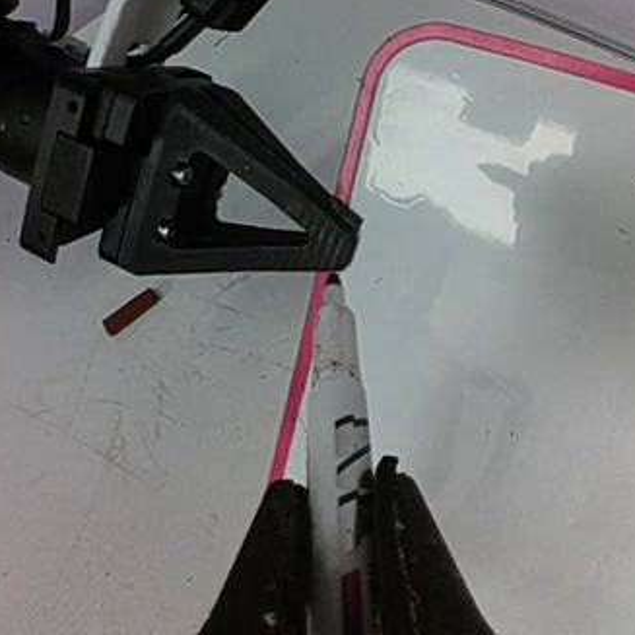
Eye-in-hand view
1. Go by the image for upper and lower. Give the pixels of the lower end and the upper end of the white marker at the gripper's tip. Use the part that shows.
(342, 634) and (336, 274)
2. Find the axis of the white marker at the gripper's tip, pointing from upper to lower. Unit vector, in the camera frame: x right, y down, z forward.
x=-0.01, y=0.65, z=-0.76
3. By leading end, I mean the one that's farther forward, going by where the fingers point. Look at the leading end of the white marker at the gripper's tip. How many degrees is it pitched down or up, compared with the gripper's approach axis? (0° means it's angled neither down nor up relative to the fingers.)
2° up
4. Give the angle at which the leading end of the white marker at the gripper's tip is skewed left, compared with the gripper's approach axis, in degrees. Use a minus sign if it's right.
1
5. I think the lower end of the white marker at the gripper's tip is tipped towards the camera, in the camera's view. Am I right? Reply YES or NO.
YES
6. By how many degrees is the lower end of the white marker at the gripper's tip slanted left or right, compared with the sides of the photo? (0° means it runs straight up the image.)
1° right
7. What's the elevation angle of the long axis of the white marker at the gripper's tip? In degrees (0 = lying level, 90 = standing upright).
20°
